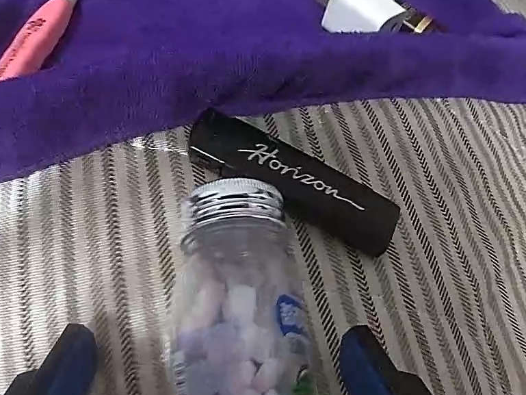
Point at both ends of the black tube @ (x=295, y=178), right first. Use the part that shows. (x=392, y=240) and (x=195, y=121)
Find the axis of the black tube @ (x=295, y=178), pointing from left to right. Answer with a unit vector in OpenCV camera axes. (0.85, 0.52, -0.09)
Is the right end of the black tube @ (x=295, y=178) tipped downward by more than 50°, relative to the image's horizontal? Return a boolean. False
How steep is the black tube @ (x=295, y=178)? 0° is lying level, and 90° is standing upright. 1°
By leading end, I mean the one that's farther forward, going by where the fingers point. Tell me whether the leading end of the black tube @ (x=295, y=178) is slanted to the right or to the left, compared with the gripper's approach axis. Left
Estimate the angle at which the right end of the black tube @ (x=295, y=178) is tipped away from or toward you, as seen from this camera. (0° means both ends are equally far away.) 3° toward
